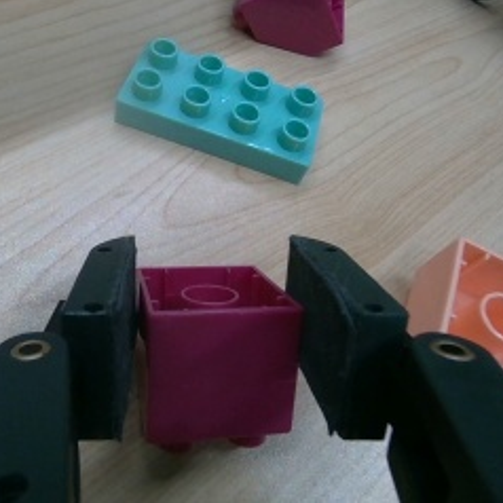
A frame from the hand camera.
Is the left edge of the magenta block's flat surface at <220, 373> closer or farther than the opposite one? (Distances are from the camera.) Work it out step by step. Normal (right, down, forward): x=0.34, y=0.18, z=-0.92
Result: closer
